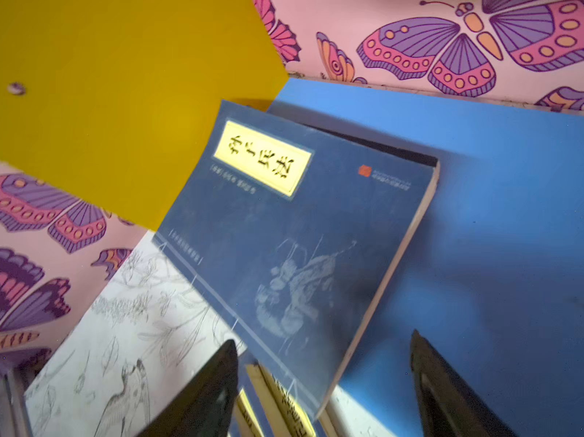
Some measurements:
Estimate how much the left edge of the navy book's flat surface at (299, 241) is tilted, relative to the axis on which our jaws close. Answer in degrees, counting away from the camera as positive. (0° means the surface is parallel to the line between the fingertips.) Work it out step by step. Normal (right, down, forward): x=-0.51, y=-0.29, z=-0.81
Line between the fingertips: x=0.99, y=0.00, z=-0.11
Result: 24
